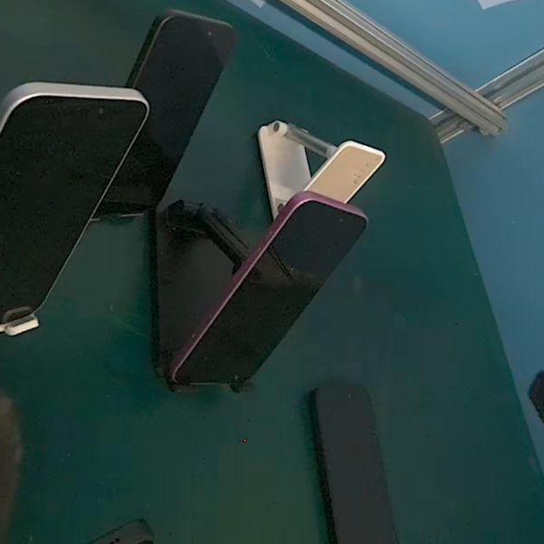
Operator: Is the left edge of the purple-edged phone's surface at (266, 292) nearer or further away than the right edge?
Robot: nearer
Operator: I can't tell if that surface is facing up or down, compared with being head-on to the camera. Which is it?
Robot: down
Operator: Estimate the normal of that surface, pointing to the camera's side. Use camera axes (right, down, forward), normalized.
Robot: (0.39, 0.71, -0.59)
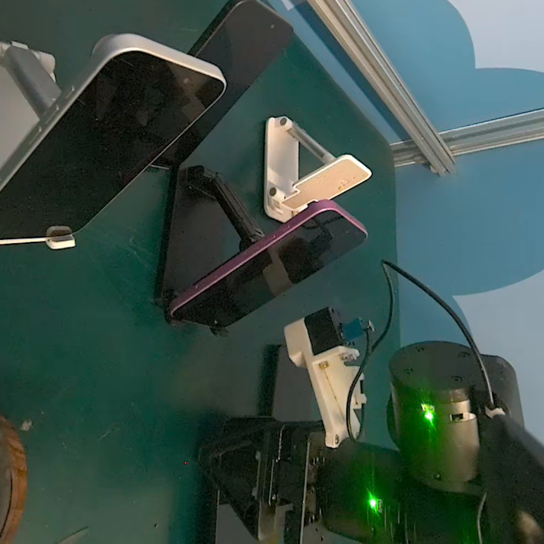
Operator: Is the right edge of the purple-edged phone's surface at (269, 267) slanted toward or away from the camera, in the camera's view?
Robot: away
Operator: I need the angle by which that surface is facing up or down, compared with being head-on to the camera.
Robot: down by 61 deg
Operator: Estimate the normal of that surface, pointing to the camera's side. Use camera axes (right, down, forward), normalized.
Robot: (0.25, 0.85, -0.47)
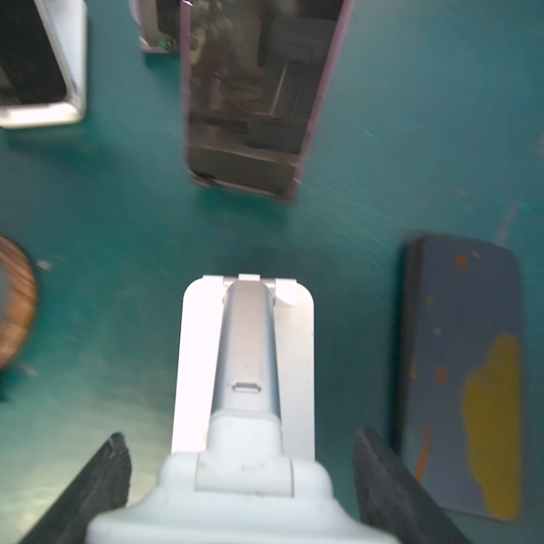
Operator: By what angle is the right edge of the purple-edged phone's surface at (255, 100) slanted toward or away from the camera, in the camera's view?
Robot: toward by 5 deg
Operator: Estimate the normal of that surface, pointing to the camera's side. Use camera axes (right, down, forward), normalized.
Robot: (-0.05, 0.73, -0.68)
